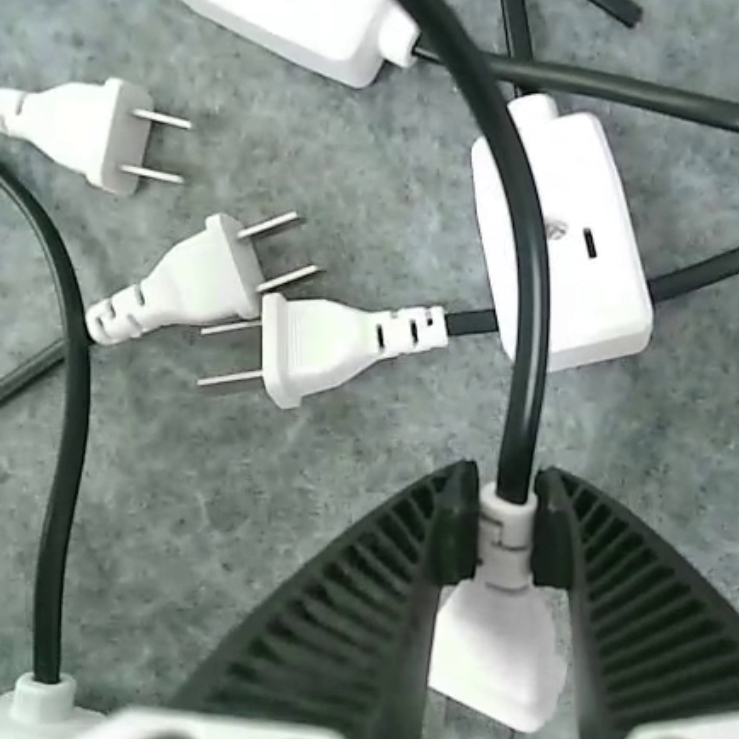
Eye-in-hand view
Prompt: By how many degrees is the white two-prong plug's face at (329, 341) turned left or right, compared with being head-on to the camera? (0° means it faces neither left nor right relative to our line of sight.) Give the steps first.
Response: Normal (right, down, forward): (-0.16, -0.23, -0.96)
Result: 12° left.

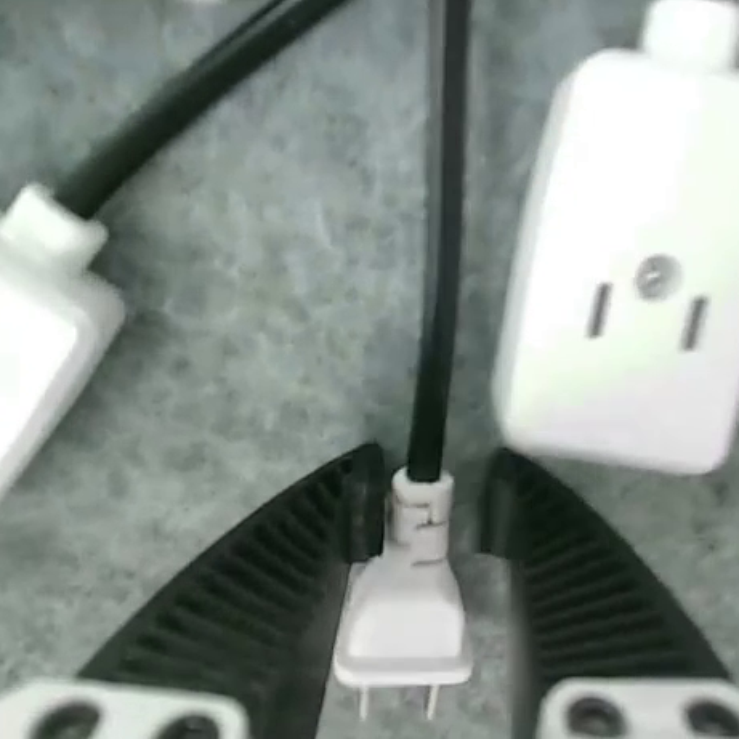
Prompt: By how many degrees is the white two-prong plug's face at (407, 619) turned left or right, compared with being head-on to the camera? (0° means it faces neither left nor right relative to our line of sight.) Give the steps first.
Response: Normal (right, down, forward): (-0.12, 0.09, -0.99)
Result: 4° left.

